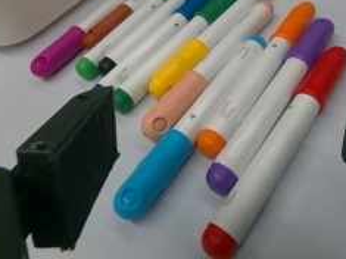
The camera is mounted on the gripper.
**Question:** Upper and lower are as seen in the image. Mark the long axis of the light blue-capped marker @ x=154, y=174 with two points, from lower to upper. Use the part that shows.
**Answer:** x=120, y=217 and x=185, y=135

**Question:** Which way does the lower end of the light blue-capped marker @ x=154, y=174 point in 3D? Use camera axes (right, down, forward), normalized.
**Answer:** (-0.59, 0.71, -0.37)

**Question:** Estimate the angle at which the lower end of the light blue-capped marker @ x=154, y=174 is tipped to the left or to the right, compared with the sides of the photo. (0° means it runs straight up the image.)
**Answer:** 38 degrees to the left

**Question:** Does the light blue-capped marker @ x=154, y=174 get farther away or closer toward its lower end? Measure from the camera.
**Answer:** closer

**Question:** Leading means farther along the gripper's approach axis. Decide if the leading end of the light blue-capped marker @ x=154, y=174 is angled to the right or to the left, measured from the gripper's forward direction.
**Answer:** to the right

